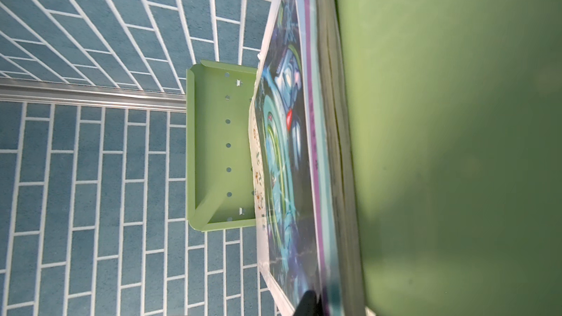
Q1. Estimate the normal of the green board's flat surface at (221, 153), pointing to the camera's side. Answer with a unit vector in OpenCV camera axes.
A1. x=0.30, y=-0.12, z=-0.95

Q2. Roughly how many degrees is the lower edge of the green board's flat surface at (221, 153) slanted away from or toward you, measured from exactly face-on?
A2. Toward me by 8 degrees

